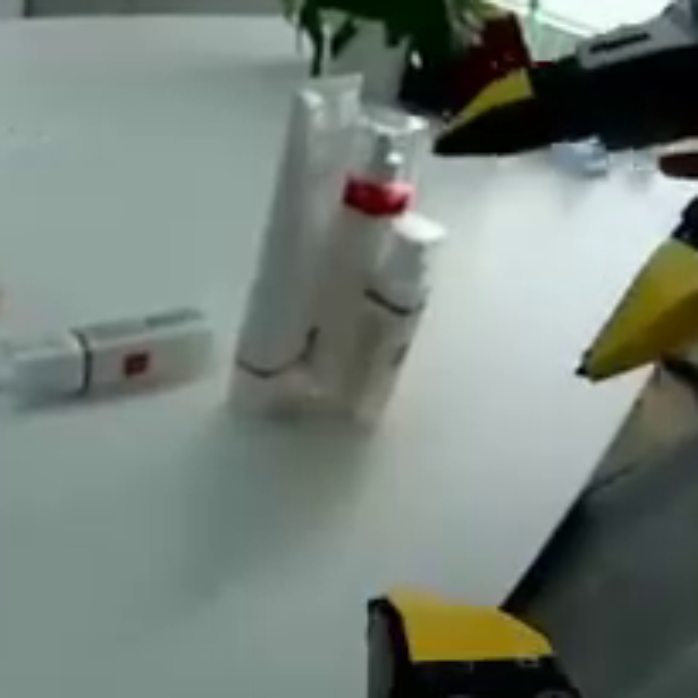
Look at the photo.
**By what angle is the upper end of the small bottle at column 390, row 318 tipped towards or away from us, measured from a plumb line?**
Away from us by 3 degrees.

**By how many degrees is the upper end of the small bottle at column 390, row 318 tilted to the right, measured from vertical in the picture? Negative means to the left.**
16

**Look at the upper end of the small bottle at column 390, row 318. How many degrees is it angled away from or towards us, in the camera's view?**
Towards us by 26 degrees.

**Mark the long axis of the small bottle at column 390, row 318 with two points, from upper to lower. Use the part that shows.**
column 417, row 215 and column 359, row 420

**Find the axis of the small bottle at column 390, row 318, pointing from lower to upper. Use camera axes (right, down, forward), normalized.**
x=0.23, y=-0.85, z=-0.48

